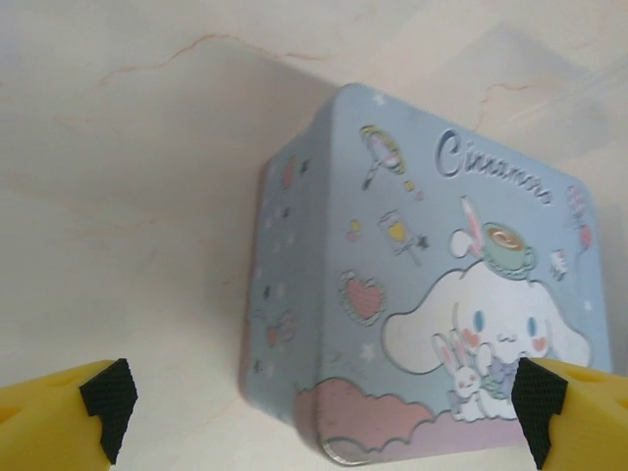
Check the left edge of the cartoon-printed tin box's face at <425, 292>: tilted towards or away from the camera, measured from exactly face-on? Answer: towards
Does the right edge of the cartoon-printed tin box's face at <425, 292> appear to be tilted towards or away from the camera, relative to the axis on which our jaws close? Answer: away
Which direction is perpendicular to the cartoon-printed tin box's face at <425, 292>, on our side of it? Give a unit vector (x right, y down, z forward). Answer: [0.49, -0.18, -0.85]
